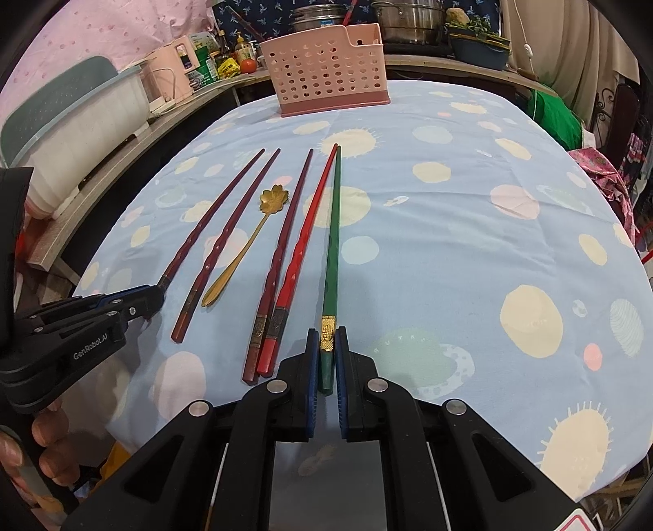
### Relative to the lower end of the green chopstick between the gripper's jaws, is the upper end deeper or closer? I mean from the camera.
deeper

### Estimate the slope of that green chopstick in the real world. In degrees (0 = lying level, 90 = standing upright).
2°

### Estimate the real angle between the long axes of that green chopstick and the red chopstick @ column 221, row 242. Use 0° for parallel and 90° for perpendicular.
8°

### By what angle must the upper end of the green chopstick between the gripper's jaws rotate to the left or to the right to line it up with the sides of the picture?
turn it 3° to the left

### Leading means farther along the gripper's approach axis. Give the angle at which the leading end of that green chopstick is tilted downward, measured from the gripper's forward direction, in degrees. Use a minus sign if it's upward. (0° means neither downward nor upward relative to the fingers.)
-39

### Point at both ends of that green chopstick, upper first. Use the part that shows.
column 339, row 145 and column 324, row 395

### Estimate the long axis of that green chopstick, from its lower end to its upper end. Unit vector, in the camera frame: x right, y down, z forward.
x=0.06, y=-0.78, z=0.62

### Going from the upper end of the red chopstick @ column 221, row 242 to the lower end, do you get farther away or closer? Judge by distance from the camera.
closer

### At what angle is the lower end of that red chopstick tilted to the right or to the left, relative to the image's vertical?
28° to the left

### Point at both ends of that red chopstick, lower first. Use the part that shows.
column 175, row 341 and column 279, row 149

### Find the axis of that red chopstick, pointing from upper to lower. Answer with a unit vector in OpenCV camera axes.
x=-0.18, y=0.79, z=-0.58

